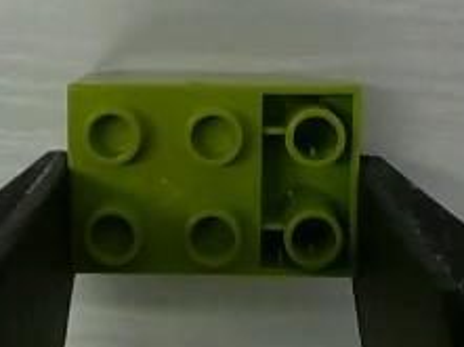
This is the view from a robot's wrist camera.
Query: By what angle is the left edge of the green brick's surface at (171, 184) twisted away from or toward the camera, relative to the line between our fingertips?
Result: Away from the camera by 3°.
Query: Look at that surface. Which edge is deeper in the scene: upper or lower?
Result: The lower edge.
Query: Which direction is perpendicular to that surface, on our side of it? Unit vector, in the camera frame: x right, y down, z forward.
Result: [-0.04, 0.19, -0.98]
